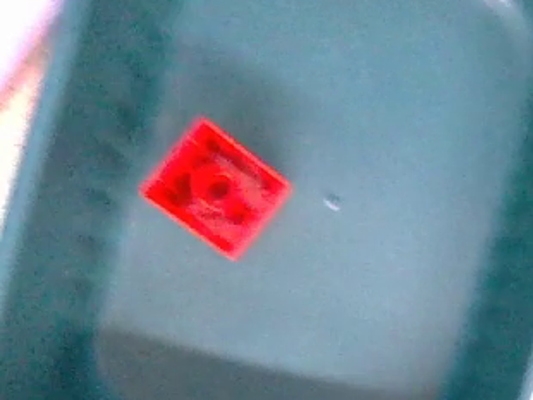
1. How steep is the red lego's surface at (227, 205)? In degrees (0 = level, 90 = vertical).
8°.
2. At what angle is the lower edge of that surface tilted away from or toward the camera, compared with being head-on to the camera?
3° away.
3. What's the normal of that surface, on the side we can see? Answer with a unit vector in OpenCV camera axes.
(0.03, 0.04, -1.00)
